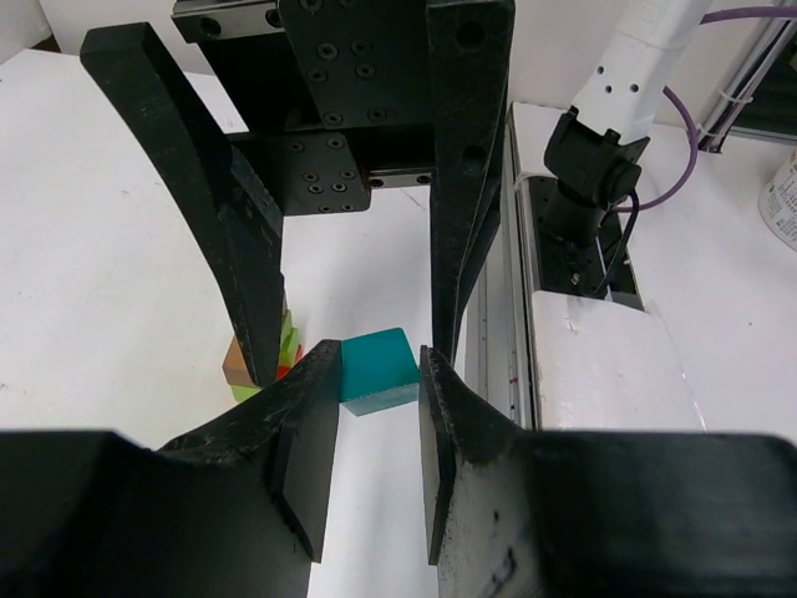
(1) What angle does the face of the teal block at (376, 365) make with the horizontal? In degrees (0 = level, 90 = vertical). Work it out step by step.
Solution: Normal (right, down, forward): (-0.17, -0.75, -0.64)
Up: (0.10, -0.64, -0.76)
Result: 18°.
